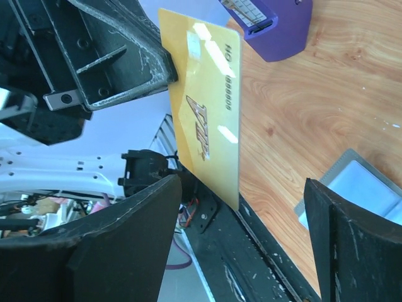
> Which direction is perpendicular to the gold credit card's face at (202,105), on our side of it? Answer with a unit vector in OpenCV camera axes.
x=-0.82, y=0.36, z=-0.45
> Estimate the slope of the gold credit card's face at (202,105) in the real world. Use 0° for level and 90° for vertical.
37 deg
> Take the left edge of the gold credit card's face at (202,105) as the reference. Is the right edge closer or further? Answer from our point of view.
closer
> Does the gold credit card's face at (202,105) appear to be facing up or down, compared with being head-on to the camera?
down
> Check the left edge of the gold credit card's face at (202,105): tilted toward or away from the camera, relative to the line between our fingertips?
away
